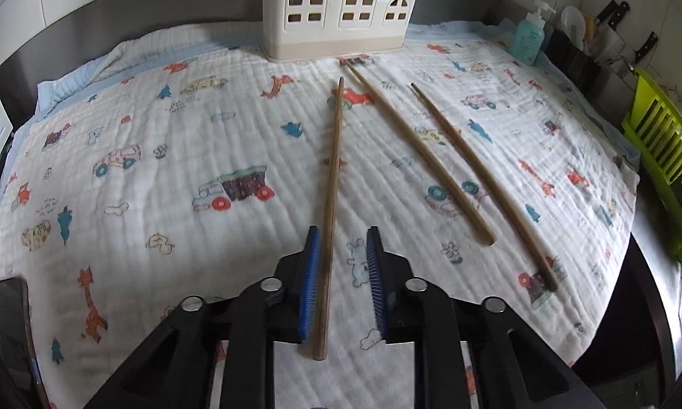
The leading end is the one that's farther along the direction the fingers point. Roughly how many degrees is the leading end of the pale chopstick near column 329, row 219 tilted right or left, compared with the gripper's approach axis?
3° right.
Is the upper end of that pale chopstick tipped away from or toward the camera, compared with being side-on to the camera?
Away from the camera.
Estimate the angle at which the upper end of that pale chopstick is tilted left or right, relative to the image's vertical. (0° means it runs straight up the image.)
5° right.
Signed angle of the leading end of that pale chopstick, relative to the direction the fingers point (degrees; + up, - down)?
34
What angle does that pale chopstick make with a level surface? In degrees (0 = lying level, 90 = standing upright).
0°.
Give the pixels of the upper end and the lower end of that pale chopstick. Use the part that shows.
column 342, row 76 and column 319, row 360
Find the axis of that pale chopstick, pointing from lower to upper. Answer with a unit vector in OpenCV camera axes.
(0.05, -0.84, 0.54)
